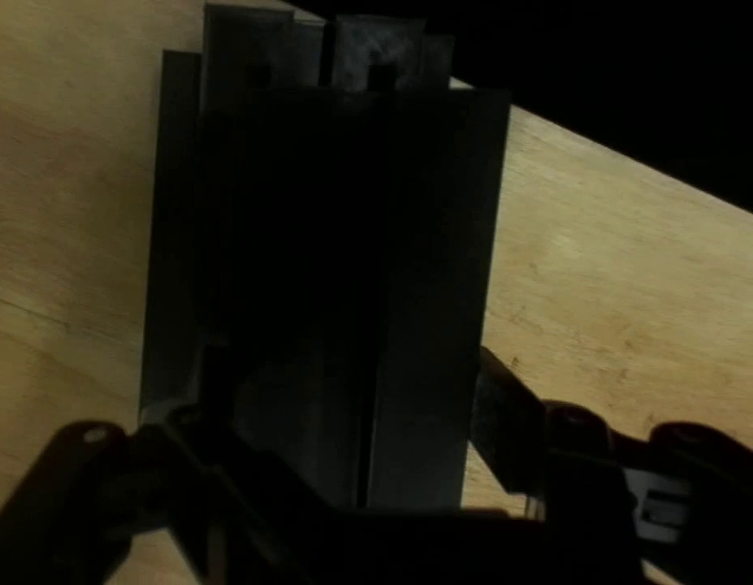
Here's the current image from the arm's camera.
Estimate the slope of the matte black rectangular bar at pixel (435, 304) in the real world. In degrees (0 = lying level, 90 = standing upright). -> 0 degrees
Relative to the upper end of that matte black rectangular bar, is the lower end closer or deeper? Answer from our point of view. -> deeper
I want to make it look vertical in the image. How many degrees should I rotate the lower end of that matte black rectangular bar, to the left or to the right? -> turn it right by 7 degrees
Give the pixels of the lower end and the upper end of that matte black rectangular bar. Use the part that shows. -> (410, 515) and (460, 90)
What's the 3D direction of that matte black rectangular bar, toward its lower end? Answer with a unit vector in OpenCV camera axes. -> [-0.09, 0.97, 0.21]
